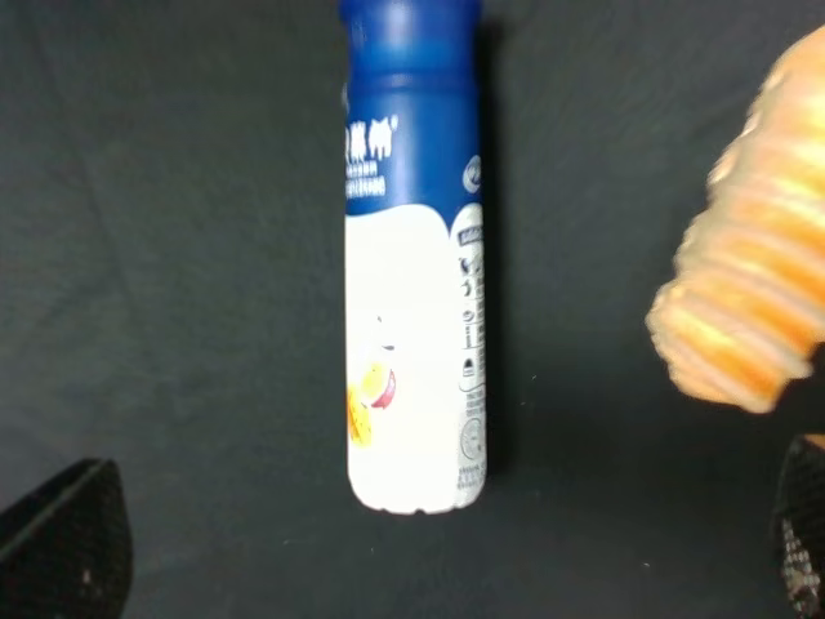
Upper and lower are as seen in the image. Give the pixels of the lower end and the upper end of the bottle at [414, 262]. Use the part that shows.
[412, 512] and [417, 0]
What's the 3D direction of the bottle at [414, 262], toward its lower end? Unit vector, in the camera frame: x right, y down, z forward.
[-0.01, 1.00, 0.08]
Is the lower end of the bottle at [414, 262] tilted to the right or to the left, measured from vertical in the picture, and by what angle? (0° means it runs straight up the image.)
1 degree to the left.
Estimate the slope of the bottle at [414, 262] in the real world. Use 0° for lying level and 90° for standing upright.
0 degrees.
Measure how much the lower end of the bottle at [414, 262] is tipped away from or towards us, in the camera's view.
1 degree away from us.
